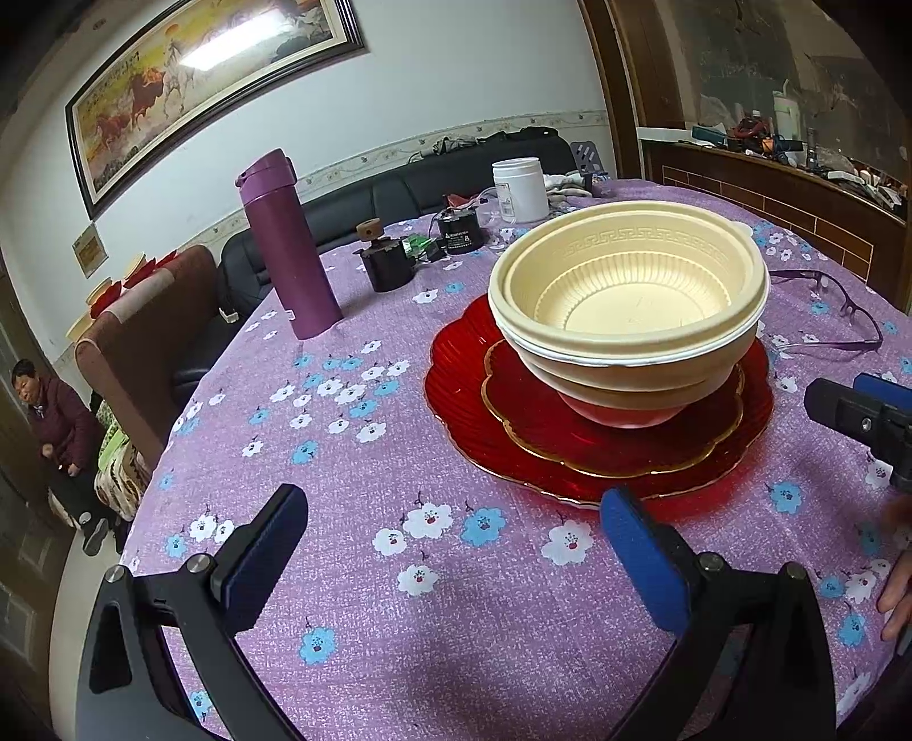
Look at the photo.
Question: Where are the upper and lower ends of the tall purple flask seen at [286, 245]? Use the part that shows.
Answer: [257, 156] and [322, 332]

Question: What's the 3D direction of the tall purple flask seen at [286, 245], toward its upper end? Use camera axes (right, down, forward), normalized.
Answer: x=-0.25, y=-0.84, z=-0.48

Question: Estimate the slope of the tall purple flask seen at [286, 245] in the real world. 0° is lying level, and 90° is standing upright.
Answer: 83 degrees

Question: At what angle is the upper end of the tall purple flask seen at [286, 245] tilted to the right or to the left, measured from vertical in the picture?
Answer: Left by 20 degrees

